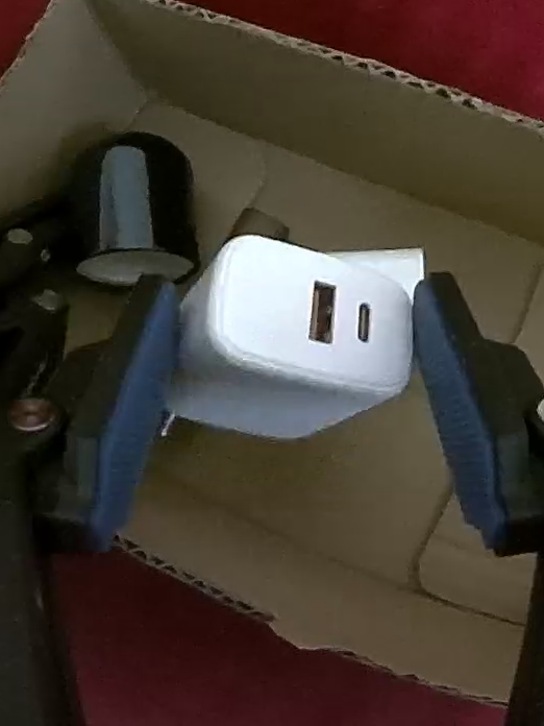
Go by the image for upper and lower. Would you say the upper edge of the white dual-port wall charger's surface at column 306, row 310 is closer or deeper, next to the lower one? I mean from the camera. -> deeper
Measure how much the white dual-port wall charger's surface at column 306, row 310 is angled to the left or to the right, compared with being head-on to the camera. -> right by 15 degrees
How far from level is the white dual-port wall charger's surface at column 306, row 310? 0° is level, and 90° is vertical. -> 23 degrees
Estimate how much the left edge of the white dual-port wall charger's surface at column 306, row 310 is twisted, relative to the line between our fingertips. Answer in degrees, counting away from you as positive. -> -14
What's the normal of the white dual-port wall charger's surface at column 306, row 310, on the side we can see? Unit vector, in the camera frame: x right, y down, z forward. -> (0.20, -0.19, -0.96)
